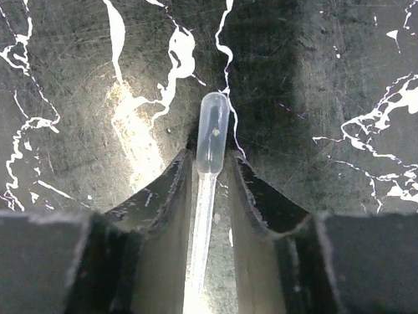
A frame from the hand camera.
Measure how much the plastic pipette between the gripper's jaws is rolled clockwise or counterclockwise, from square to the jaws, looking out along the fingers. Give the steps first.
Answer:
Ends: upper [216, 92]; lower [195, 295]
Axis, lower to upper (right, down, forward): (0.09, -0.87, -0.48)
Fingers: (0.01, -0.84, 0.55)
Result: 7 degrees CW
